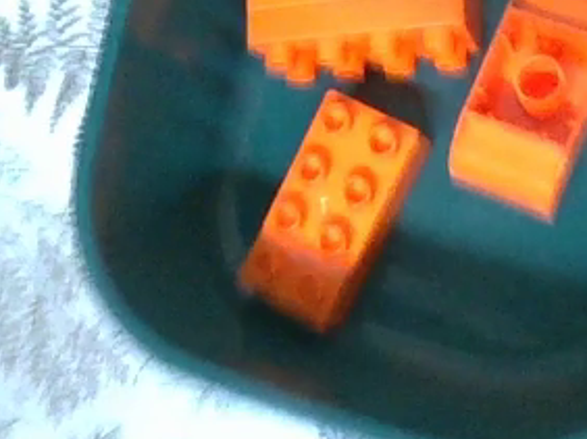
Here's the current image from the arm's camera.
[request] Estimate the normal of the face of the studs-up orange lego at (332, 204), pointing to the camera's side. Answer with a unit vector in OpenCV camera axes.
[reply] (-0.35, -0.10, -0.93)
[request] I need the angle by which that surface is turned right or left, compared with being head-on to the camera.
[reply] 18° left.
